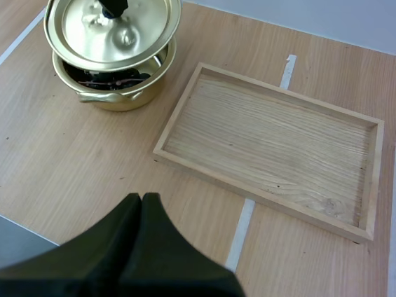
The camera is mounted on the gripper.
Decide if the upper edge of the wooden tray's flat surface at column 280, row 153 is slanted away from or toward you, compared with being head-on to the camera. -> away
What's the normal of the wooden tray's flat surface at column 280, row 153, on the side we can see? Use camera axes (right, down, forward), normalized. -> x=0.04, y=-0.39, z=-0.92
